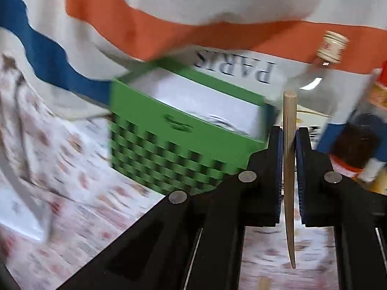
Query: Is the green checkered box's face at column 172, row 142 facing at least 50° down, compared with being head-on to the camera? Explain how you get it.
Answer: Normal (right, down, forward): x=-0.30, y=0.53, z=-0.80
Result: No.
